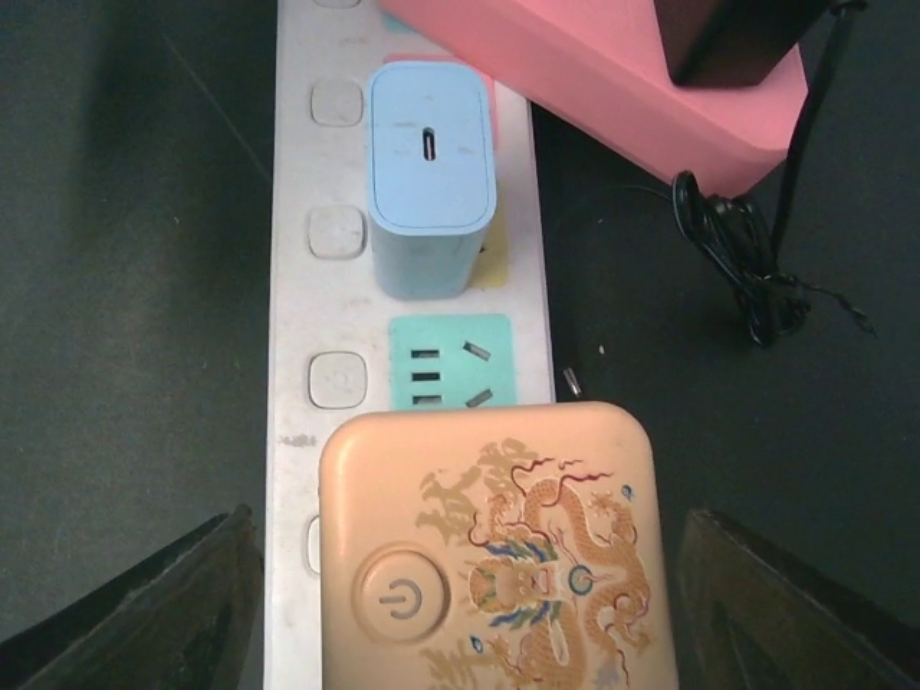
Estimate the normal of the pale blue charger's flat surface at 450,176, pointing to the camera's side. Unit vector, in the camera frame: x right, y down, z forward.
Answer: x=0.09, y=-0.22, z=-0.97
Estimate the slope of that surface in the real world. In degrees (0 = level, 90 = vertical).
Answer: 1°
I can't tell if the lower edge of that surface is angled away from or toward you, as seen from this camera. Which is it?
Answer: toward
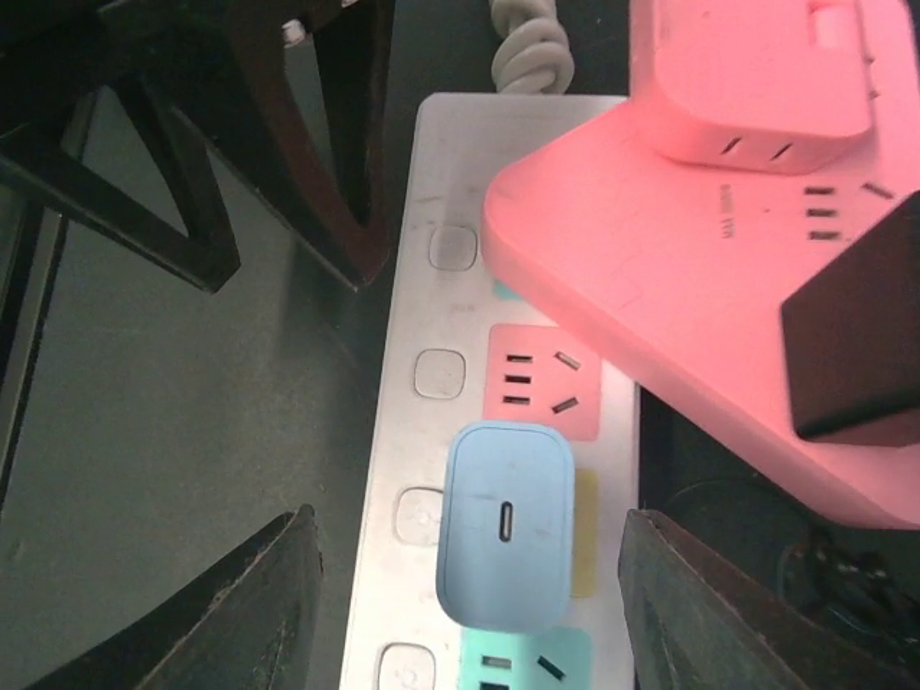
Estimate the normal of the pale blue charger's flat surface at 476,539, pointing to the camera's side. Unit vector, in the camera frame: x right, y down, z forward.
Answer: x=-0.09, y=-0.28, z=-0.95
